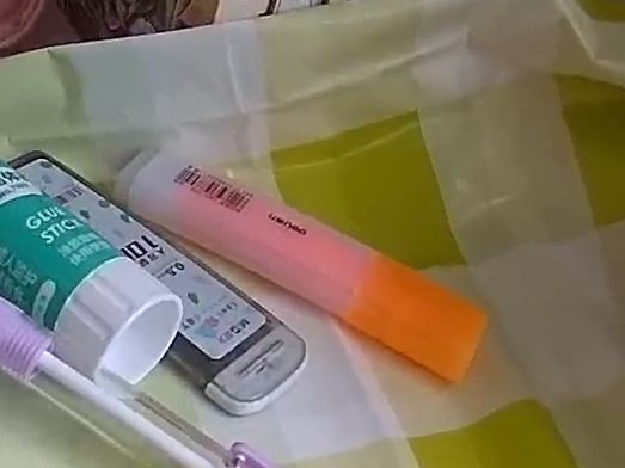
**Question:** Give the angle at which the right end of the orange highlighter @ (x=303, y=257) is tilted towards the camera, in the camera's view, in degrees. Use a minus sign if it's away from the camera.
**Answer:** 7

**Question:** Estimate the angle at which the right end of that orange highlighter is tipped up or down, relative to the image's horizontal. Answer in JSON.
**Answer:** {"direction": "down", "degrees": 27}

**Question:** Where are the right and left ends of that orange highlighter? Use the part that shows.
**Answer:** (x=477, y=354) and (x=121, y=169)

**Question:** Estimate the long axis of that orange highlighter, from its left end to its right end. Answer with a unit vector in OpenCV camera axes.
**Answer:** x=0.90, y=0.42, z=-0.12

